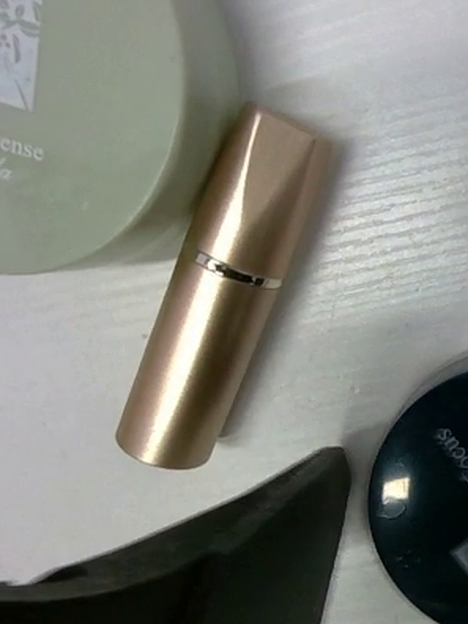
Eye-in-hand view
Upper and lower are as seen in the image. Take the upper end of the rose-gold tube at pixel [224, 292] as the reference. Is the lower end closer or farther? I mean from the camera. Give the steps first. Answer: Ends: lower [158, 466]; upper [290, 121]
Axis, upper to lower (right, down, forward): x=-0.34, y=0.88, z=0.33
Result: Farther
